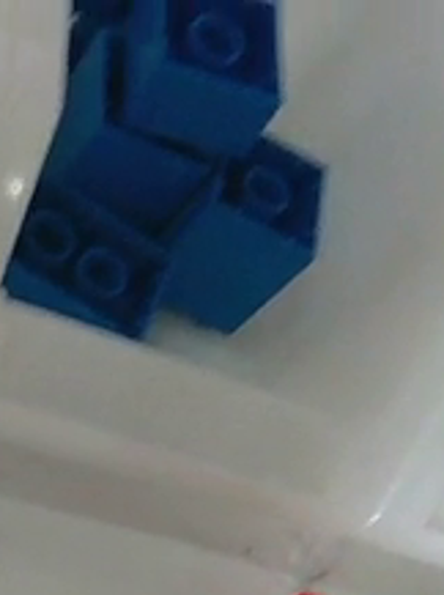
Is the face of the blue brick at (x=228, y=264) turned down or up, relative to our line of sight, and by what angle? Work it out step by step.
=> Normal (right, down, forward): (-0.08, 0.74, -0.67)
Result: 47° down.
